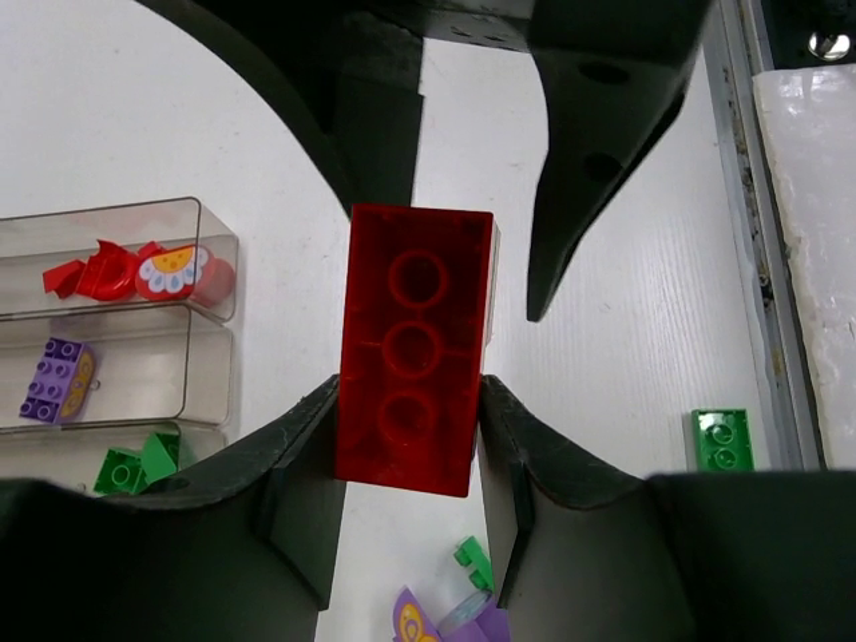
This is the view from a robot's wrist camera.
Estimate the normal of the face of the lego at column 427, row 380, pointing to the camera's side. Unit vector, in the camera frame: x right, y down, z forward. [-0.10, -0.05, -0.99]
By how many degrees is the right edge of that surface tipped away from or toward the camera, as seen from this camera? Toward by 6°.
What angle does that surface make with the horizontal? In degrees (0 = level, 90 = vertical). 13°.
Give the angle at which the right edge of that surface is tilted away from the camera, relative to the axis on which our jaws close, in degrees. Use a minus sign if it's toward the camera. -5
